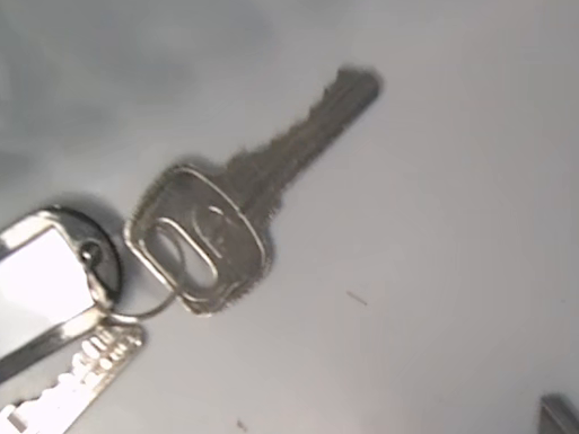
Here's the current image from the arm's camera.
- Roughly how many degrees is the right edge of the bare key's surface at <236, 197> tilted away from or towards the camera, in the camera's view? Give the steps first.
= Normal (right, down, forward): x=-0.07, y=0.08, z=-0.99
Result: towards the camera by 7°
